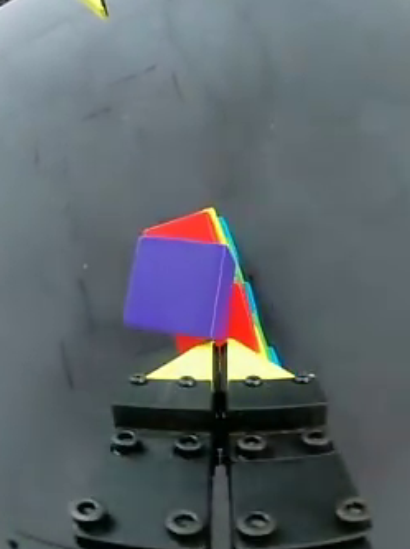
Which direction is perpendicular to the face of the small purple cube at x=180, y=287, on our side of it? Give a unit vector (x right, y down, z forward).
x=-0.15, y=-0.22, z=-0.96

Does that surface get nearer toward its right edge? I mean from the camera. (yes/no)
Yes

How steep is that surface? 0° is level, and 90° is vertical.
2 deg

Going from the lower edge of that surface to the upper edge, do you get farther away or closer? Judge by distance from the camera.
Farther away

